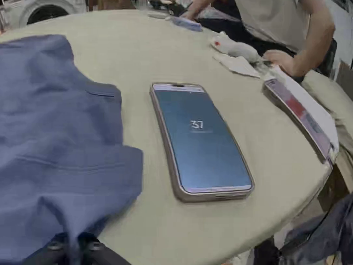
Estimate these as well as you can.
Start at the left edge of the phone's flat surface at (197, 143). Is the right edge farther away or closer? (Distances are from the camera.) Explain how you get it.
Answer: Normal (right, down, forward): (0.23, -0.72, -0.65)
Result: farther away
